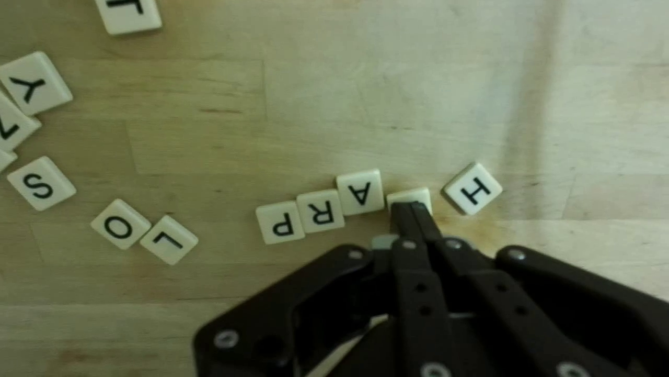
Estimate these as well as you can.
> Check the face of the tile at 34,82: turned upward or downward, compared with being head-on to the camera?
downward
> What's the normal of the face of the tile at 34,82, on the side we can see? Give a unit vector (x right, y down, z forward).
(0.04, 0.40, -0.92)
